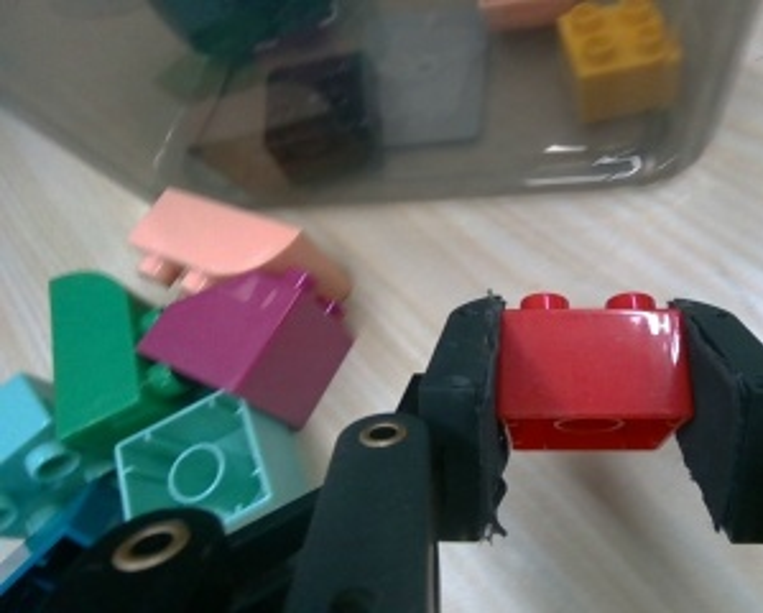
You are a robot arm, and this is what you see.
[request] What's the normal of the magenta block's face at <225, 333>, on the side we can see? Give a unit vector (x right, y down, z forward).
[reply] x=-0.37, y=-0.47, z=-0.80
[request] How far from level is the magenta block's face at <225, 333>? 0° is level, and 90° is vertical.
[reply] 1°
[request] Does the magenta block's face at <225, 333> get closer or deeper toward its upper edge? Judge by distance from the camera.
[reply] Deeper
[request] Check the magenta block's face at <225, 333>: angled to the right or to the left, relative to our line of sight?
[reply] To the left
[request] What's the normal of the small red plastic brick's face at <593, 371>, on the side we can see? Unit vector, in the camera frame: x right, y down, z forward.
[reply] x=-0.26, y=-0.42, z=-0.87
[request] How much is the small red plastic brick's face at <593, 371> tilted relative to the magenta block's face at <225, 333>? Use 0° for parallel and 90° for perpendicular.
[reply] 8°
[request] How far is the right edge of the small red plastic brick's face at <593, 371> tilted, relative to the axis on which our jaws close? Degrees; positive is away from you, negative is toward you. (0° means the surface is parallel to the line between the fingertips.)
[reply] -1
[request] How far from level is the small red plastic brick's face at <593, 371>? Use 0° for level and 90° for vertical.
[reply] 7°
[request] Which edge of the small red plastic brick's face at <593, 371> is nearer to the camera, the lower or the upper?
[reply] The lower edge
